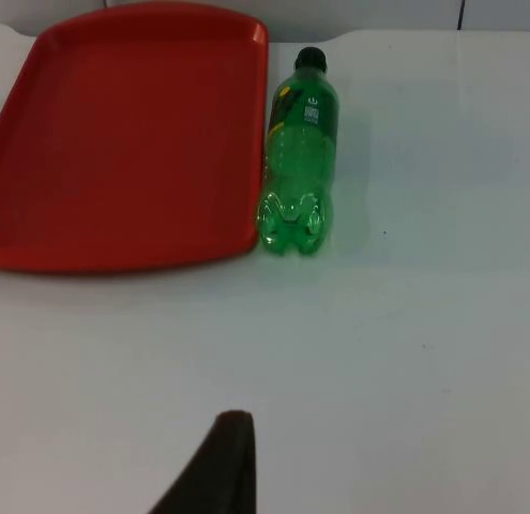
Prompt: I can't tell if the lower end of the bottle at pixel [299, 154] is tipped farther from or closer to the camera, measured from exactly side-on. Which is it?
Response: closer to the camera

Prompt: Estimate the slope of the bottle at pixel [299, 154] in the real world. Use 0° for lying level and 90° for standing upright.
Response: 6°

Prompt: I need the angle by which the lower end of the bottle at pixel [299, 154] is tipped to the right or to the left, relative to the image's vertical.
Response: to the left by 5°

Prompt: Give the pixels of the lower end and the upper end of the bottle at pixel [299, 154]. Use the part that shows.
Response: [290, 254] and [309, 47]

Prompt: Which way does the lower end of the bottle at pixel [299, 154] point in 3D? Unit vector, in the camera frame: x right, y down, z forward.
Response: [-0.09, 0.81, -0.58]

